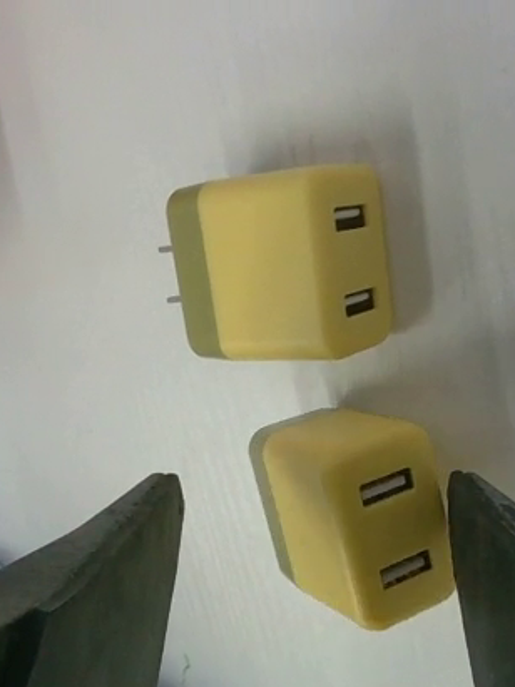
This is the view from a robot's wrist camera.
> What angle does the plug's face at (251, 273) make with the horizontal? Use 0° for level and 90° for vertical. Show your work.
Normal (right, down, forward): (-0.64, 0.21, -0.74)
Up: (-0.69, 0.22, -0.69)
Result: 4 degrees.
